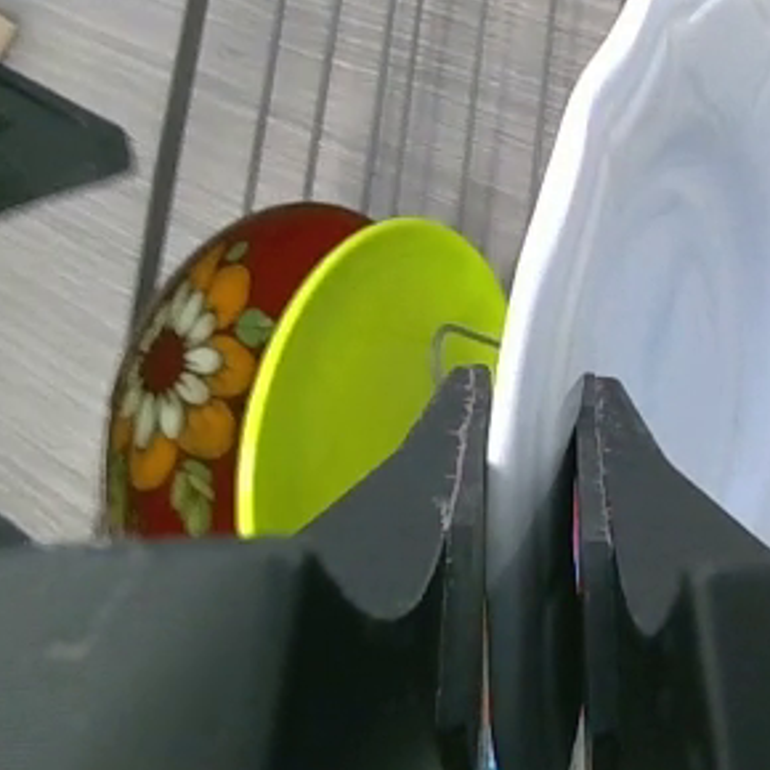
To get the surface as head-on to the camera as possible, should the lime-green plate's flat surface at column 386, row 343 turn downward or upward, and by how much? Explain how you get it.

Normal (right, down, forward): (0.77, 0.08, -0.63)
Result: Turn it up by 5°.

